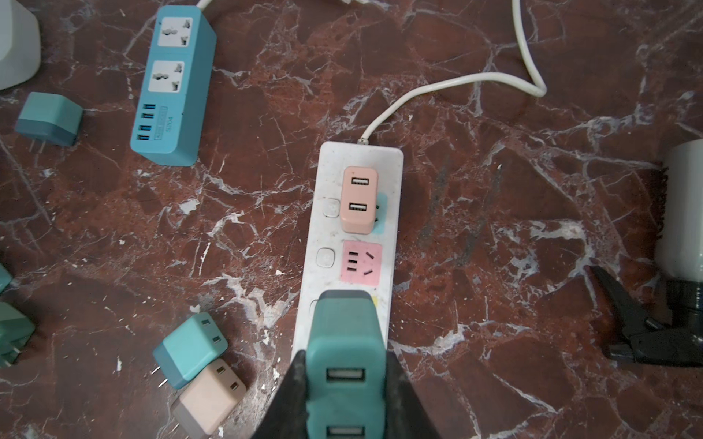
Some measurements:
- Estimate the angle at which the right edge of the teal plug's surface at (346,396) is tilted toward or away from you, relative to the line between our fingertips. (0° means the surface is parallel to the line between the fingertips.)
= 1° toward
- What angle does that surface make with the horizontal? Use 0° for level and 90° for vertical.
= 12°
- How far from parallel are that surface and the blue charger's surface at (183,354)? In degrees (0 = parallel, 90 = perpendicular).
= 13°
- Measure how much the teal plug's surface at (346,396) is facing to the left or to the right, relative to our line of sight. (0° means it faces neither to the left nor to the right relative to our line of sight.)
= 1° right
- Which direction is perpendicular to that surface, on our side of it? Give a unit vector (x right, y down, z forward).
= [0.03, 0.03, -1.00]
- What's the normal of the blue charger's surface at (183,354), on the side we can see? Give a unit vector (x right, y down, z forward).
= [0.01, -0.19, -0.98]
